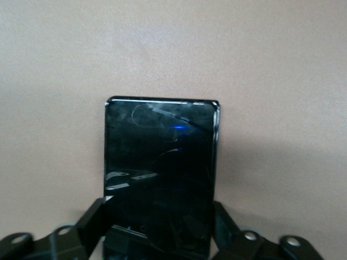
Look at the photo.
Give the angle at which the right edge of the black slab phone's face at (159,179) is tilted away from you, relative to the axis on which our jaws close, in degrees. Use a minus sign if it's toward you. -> -6
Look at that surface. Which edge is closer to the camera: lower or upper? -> Upper.
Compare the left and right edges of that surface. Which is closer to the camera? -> Right.
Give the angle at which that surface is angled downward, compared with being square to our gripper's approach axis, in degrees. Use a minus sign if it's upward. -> -2
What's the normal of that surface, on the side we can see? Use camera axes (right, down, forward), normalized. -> [-0.11, 0.07, -0.99]
